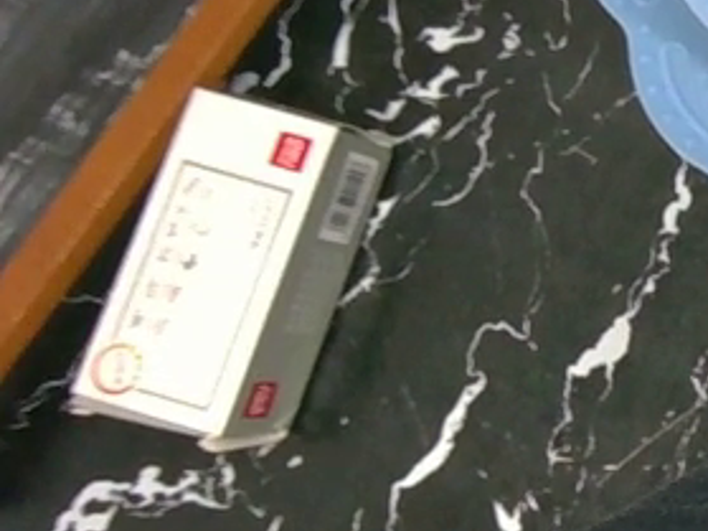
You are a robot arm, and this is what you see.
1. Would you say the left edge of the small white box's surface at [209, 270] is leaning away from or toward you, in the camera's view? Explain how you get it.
Normal (right, down, forward): (-0.55, -0.14, -0.82)
Result: away
